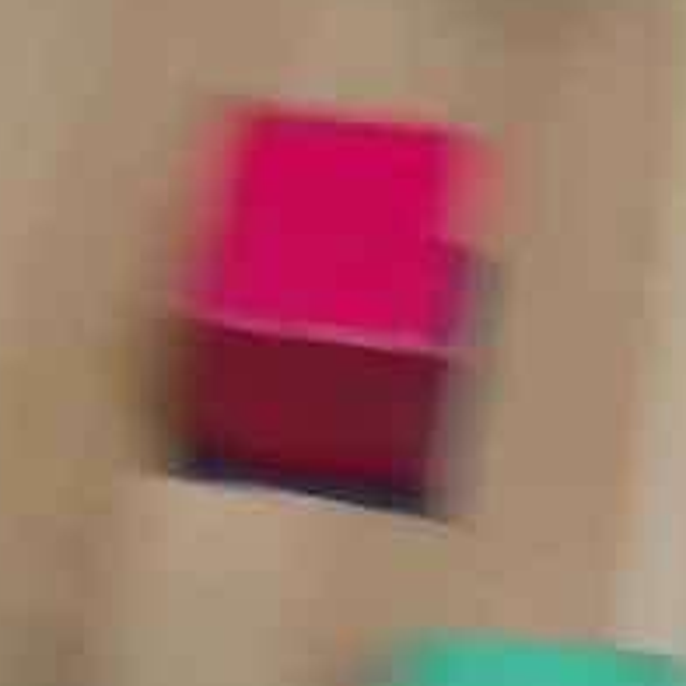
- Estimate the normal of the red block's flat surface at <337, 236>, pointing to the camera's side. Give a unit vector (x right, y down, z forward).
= x=0.01, y=-0.54, z=-0.84
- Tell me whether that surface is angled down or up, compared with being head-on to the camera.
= up
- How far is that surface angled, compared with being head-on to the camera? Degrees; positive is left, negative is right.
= 0
